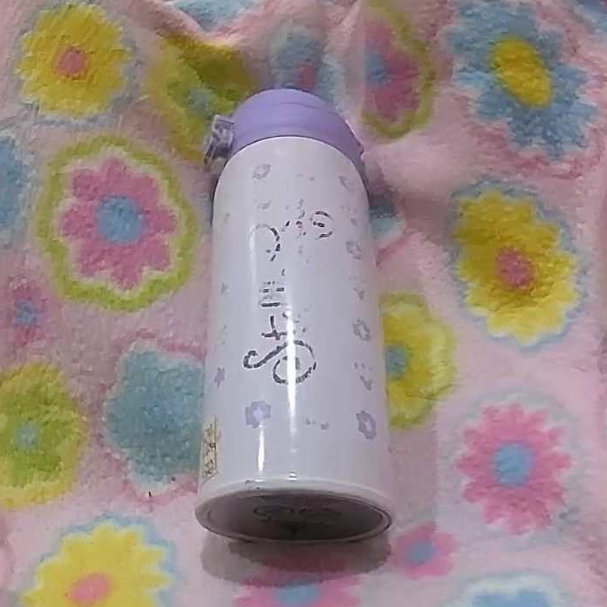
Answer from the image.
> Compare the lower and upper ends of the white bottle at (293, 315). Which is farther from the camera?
upper
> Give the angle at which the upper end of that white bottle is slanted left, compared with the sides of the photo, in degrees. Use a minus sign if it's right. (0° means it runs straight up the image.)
1
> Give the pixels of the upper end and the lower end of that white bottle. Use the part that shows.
(285, 88) and (292, 545)
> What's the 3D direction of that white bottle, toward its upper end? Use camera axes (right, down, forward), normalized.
[-0.01, -0.81, 0.59]
